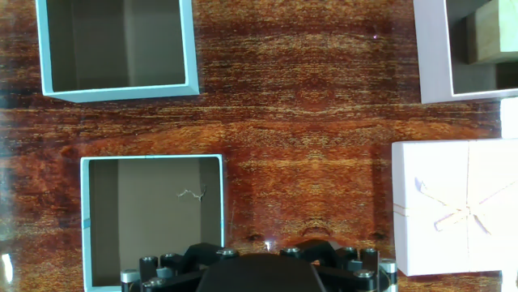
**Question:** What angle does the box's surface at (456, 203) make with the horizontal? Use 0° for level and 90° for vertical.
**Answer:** 0 degrees

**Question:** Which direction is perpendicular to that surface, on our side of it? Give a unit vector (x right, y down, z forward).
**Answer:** x=0.01, y=0.00, z=-1.00

